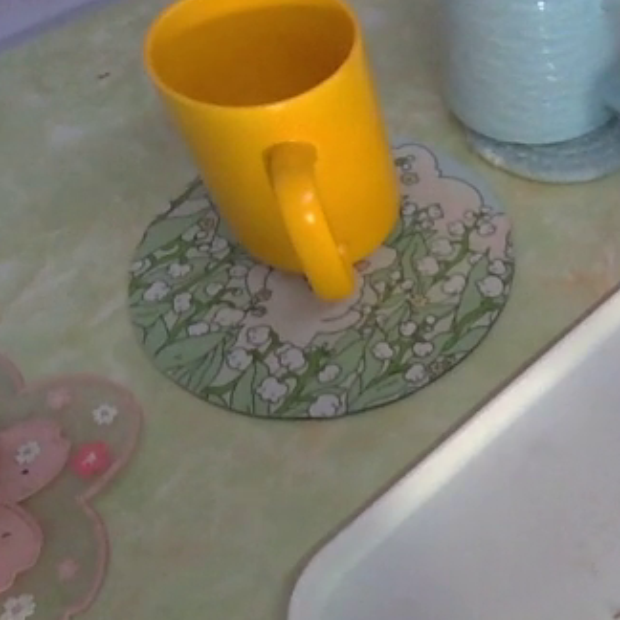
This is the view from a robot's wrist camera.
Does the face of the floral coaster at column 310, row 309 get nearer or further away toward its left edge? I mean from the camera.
Further away.

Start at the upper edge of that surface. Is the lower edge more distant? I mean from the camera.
Nope.

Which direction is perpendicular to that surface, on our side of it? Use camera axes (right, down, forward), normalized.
[-0.25, -0.61, -0.75]

